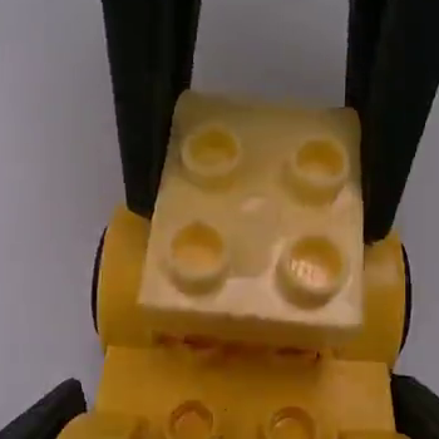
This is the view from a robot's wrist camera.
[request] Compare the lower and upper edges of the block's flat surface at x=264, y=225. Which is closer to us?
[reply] Lower.
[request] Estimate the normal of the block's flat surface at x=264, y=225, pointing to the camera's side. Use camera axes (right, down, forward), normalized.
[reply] (-0.02, -0.41, -0.91)
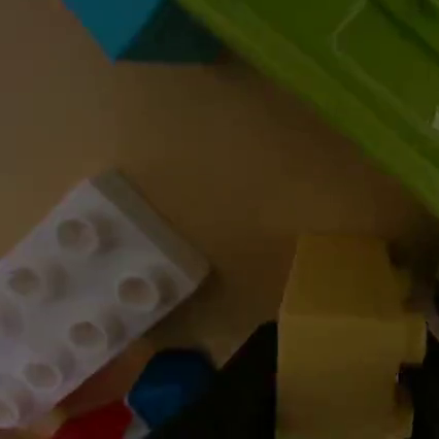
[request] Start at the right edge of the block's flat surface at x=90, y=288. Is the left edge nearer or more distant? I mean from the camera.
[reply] More distant.
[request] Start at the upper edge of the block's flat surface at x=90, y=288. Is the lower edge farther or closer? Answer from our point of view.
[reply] Farther.
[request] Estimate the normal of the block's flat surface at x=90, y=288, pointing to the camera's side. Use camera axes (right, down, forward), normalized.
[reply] (-0.27, 0.31, -0.91)
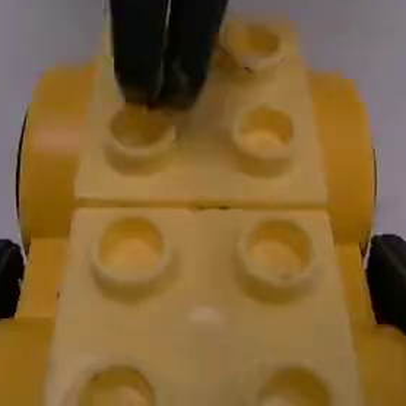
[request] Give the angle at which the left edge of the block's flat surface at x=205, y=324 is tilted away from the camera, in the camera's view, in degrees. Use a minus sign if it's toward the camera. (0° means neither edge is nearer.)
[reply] 0
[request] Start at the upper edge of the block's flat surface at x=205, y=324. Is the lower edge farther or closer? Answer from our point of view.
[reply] Closer.
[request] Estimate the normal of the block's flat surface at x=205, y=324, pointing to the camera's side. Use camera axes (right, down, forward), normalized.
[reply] (0.00, -0.49, -0.87)
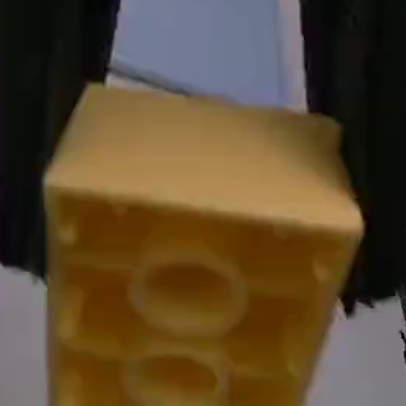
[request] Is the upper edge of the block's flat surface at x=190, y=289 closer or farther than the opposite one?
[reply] Closer.
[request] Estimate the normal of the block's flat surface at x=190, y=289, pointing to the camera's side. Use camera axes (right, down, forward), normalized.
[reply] (-0.03, 0.64, -0.77)
